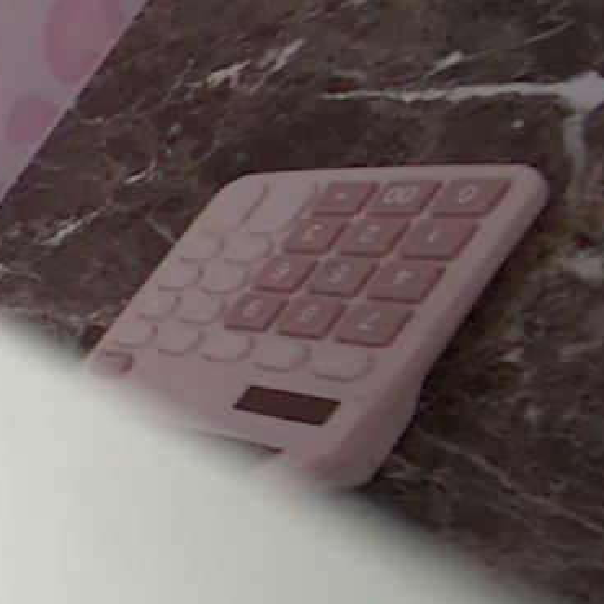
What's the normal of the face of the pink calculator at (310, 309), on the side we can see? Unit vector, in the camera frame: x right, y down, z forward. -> (-0.42, -0.68, -0.60)
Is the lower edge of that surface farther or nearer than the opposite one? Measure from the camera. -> nearer
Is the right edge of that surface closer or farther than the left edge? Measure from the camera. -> closer
